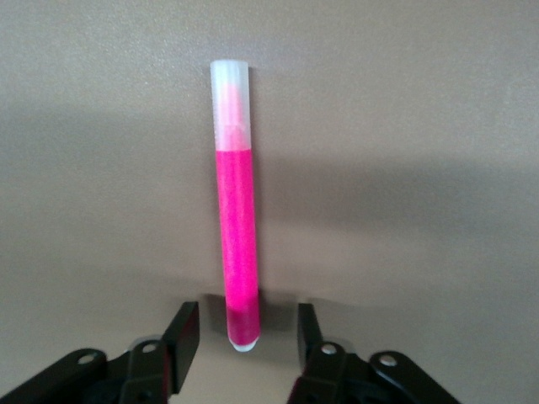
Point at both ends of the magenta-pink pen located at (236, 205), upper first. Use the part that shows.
(227, 60) and (246, 351)
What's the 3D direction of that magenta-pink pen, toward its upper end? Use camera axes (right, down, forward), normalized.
x=-0.04, y=-0.98, z=-0.19
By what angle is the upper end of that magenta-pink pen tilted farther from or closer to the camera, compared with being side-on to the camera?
14 deg closer to the camera
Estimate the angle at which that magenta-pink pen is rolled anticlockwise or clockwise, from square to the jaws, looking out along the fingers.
2 deg anticlockwise
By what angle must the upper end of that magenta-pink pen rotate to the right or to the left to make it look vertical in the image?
turn it 4 deg to the right
